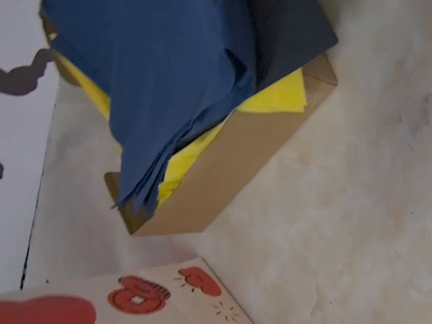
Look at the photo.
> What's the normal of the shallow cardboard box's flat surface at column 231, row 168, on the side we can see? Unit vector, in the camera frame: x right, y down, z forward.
[0.34, 0.82, -0.46]
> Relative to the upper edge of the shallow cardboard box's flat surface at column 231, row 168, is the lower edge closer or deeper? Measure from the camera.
deeper
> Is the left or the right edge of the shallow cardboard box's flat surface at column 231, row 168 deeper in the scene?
right
